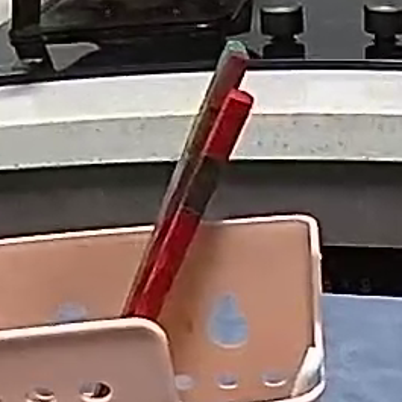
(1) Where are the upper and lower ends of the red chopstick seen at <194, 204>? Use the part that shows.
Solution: <244, 90> and <144, 319>
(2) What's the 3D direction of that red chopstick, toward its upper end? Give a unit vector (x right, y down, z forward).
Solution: x=0.35, y=-0.82, z=-0.45
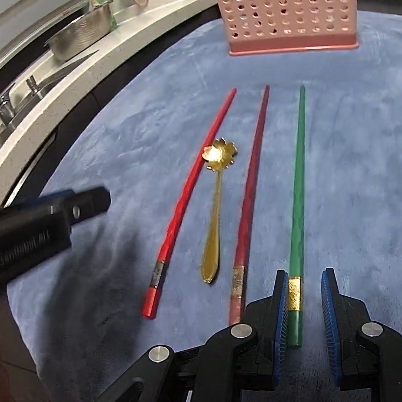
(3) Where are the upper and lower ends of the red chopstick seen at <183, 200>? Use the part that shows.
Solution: <235, 88> and <148, 318>
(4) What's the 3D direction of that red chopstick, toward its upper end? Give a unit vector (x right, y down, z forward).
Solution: x=0.29, y=-0.82, z=0.50
